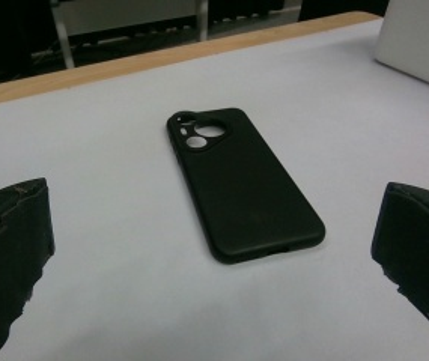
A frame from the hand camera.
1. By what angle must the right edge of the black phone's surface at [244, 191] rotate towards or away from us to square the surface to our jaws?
Turn it 1° away from us
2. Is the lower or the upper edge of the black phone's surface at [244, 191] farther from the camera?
Upper
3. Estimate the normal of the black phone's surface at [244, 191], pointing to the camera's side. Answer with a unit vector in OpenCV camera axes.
(0.06, -0.73, -0.69)
